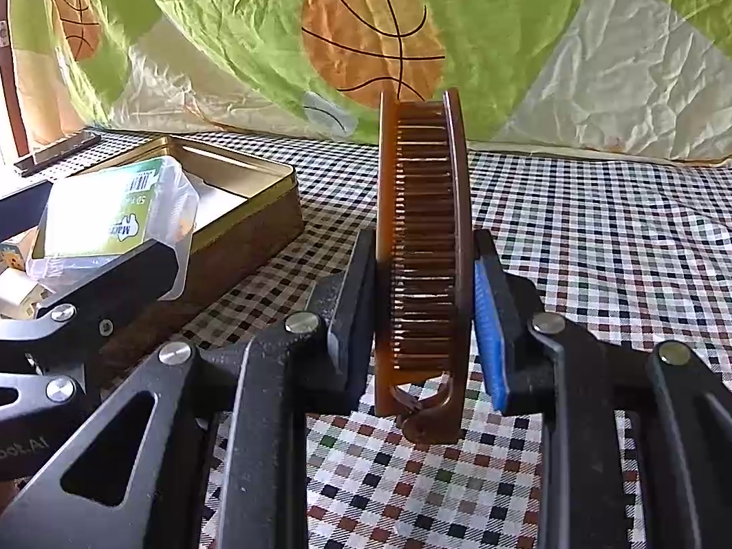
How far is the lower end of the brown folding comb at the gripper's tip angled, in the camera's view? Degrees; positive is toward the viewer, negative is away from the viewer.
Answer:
1
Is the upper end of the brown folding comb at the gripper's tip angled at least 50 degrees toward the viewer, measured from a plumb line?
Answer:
No.
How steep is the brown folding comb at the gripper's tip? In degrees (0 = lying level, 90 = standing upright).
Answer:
51 degrees.
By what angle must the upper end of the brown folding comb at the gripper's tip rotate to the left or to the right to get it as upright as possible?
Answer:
Turn it left by 4 degrees.
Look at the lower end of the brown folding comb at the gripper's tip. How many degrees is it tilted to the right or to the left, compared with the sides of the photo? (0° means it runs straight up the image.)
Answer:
Left by 2 degrees.
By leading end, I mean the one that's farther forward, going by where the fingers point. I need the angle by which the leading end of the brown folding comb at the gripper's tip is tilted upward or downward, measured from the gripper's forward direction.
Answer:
Up by 56 degrees.
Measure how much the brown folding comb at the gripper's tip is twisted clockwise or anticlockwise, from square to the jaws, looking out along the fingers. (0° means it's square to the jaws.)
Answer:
Clockwise by 3 degrees.
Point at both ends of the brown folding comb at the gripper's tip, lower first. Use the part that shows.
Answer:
415,443 and 430,88
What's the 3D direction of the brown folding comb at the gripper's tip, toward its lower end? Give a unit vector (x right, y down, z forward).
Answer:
x=-0.06, y=1.00, z=0.00
